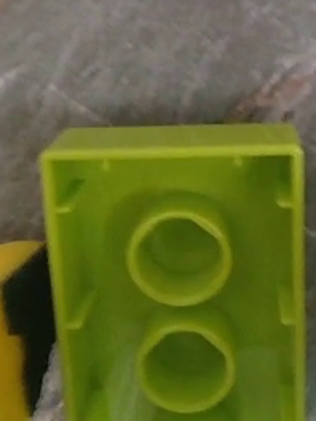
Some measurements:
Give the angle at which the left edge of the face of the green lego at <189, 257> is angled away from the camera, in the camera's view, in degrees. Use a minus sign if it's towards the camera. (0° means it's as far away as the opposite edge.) 6
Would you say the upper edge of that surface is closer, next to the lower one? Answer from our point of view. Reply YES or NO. YES
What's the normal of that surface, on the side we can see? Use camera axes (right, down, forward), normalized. (-0.14, 0.45, -0.88)
